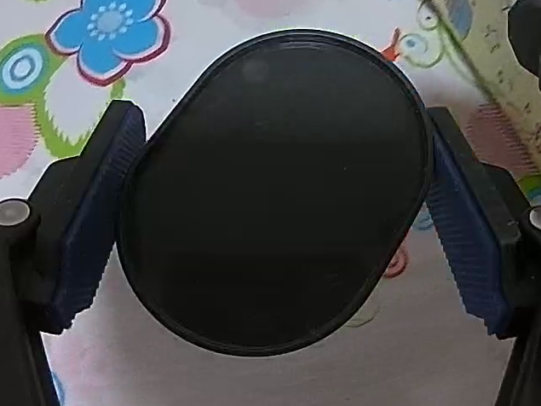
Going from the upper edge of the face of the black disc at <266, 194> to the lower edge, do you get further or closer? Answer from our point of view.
closer
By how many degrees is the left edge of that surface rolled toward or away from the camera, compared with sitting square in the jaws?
away from the camera by 2 degrees
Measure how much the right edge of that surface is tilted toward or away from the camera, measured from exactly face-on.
toward the camera by 2 degrees
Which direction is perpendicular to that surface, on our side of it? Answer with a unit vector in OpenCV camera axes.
(-0.03, -0.26, -0.97)
